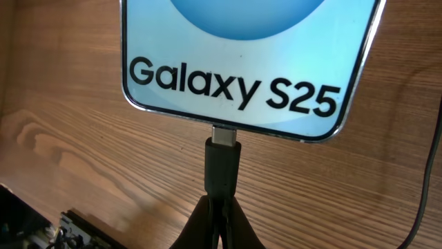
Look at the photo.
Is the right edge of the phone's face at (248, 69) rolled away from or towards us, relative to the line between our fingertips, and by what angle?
13 degrees towards us

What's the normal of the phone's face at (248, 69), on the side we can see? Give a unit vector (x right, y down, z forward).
(-0.22, 0.25, -0.94)

